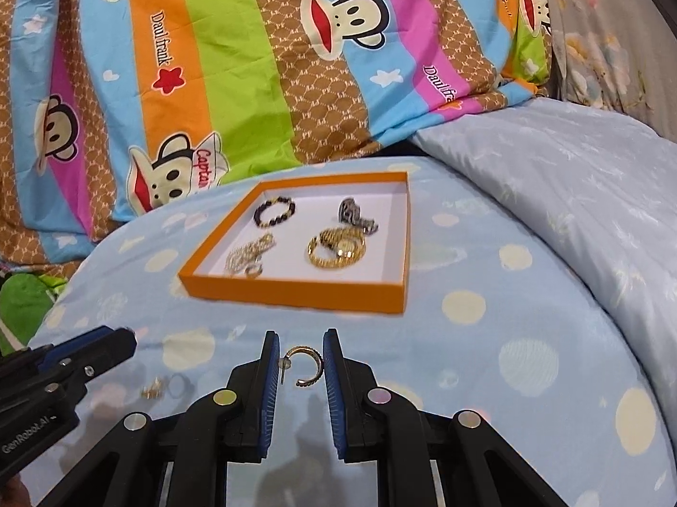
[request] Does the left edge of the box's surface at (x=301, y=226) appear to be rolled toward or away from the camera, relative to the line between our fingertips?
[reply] Away.
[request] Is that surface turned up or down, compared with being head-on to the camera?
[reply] Up.
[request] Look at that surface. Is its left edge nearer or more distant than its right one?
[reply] More distant.
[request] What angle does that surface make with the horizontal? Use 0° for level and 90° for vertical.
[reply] 0 degrees.
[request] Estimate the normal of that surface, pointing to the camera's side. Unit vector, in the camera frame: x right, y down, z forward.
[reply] [-0.14, -0.78, -0.61]
